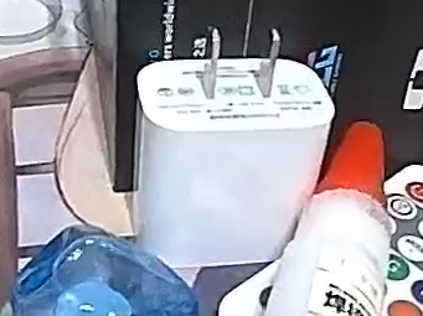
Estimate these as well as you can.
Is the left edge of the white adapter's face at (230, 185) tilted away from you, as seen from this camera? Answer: no
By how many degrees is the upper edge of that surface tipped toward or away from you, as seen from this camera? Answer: toward me by 39°
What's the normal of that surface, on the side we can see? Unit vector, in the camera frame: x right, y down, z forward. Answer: [0.19, 0.59, -0.78]
